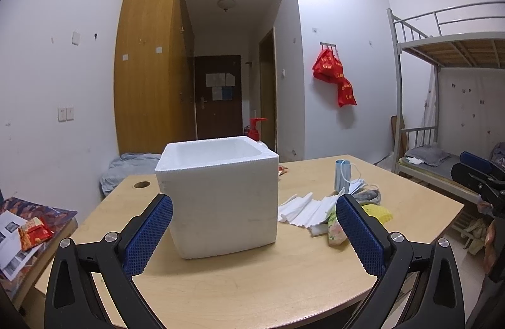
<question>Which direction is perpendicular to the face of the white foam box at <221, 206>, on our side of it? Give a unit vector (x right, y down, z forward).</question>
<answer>x=0.31, y=0.30, z=-0.90</answer>
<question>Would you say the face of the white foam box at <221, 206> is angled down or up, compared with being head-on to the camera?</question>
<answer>down</answer>
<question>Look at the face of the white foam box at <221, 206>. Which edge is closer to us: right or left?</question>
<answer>the left edge</answer>
